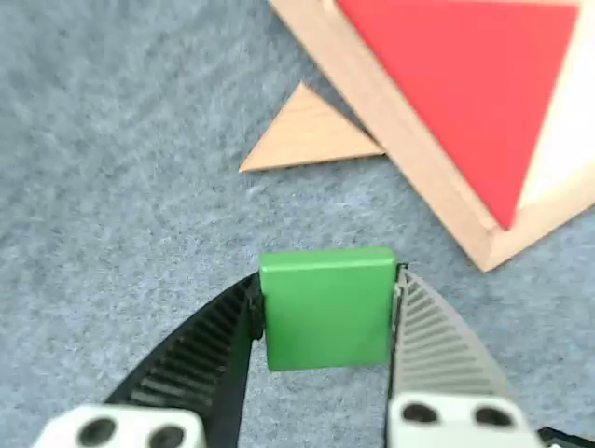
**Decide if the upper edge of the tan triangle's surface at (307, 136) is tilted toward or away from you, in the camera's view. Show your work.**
Normal (right, down, forward): (-0.02, 0.44, -0.90)
Result: toward

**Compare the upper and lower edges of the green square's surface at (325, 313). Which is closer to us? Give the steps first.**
Normal (right, down, forward): (0.01, 0.39, -0.92)
Result: upper

